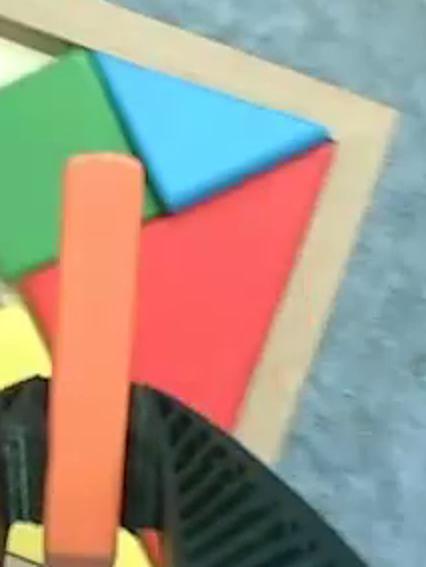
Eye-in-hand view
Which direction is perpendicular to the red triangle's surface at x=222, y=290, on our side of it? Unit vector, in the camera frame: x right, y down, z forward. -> [0.06, 0.11, -0.99]
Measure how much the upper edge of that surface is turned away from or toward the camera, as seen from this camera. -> toward by 7°
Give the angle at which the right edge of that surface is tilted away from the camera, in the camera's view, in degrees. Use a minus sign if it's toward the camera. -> 4
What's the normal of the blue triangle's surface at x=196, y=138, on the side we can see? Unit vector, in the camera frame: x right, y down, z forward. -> [0.07, 0.06, -1.00]
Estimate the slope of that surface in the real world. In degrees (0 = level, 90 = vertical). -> 3°
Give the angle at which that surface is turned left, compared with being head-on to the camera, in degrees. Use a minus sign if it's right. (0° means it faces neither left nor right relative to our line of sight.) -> -3
